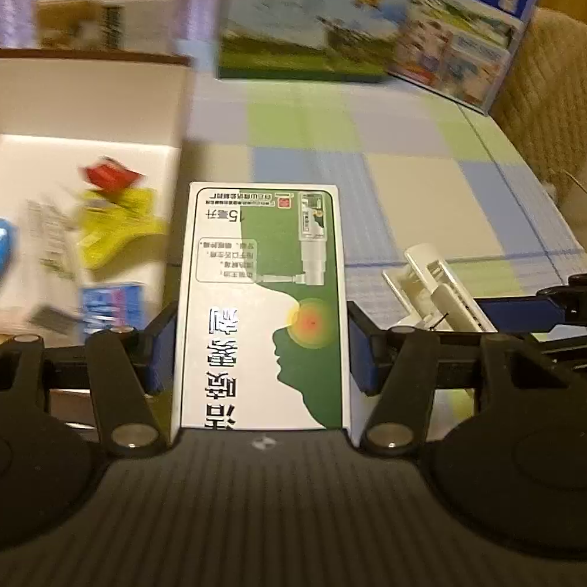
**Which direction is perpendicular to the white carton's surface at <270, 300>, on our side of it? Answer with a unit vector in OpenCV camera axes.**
x=0.01, y=-0.42, z=-0.91

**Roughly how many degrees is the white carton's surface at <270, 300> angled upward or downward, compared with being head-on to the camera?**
24° up

